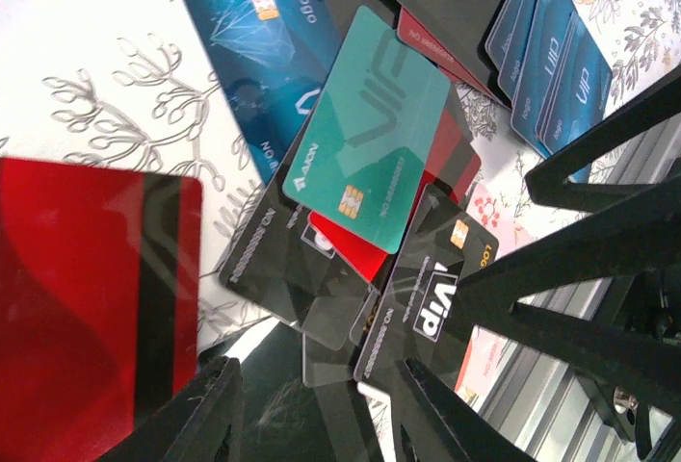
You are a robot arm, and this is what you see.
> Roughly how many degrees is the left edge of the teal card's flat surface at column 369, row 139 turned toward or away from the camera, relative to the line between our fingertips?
Toward by 30 deg
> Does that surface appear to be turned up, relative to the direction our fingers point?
Yes
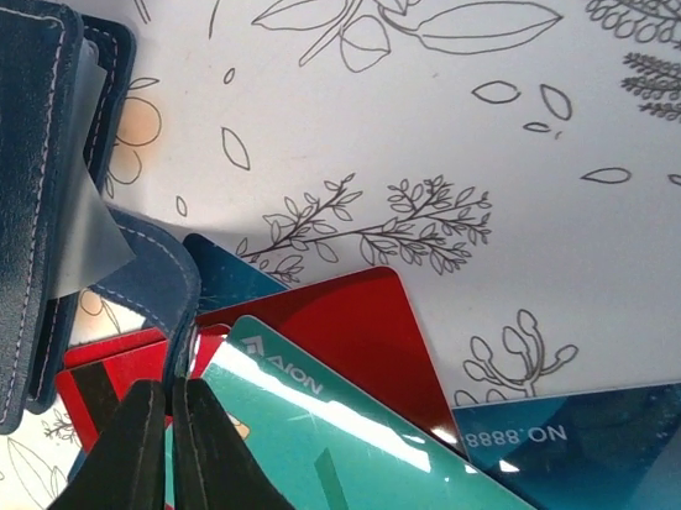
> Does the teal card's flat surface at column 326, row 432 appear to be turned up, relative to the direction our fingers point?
Yes
